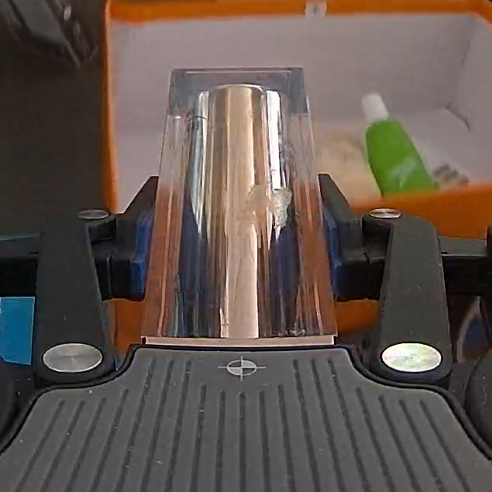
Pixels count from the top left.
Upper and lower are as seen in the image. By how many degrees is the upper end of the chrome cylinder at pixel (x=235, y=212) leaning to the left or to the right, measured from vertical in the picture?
2° left.
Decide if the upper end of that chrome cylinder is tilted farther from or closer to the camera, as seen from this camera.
Farther.
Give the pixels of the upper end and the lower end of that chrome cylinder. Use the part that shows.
(x=231, y=84) and (x=240, y=339)
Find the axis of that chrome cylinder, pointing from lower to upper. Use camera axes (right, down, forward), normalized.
(-0.04, -0.73, 0.68)
